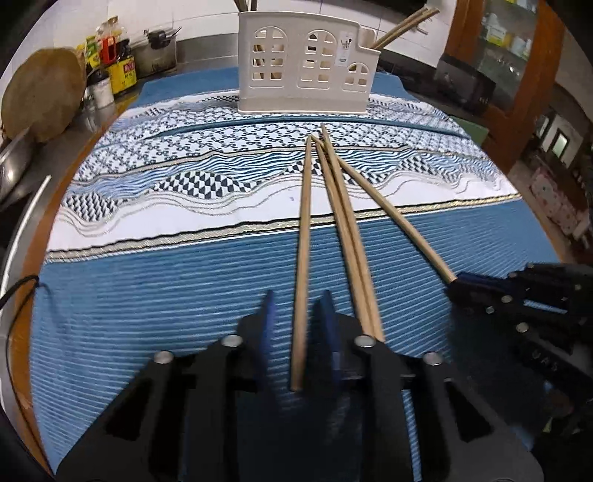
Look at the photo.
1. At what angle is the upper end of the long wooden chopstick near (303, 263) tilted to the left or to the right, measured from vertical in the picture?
Right by 3°
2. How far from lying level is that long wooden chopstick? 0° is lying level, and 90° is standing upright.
0°
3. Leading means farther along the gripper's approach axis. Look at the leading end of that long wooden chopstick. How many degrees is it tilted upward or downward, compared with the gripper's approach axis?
Up by 39°
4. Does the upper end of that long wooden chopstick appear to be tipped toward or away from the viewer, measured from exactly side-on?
Away
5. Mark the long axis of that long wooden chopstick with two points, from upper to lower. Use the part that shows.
(308, 135) and (296, 391)
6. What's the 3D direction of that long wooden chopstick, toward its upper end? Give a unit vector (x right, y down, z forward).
x=0.06, y=-0.81, z=0.58
